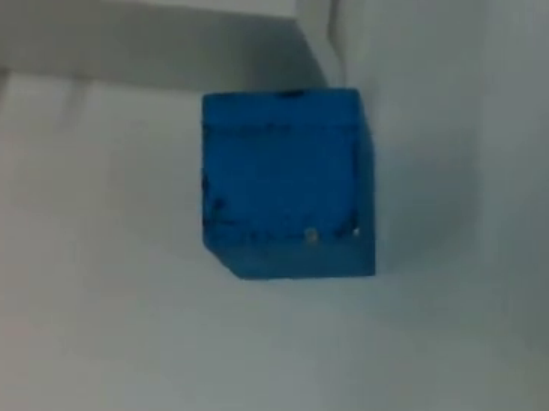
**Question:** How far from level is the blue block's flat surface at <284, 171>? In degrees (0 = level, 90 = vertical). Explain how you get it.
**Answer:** Normal (right, down, forward): [-0.21, -0.32, -0.92]
Up: [-0.20, -0.31, -0.93]
Result: 1 deg

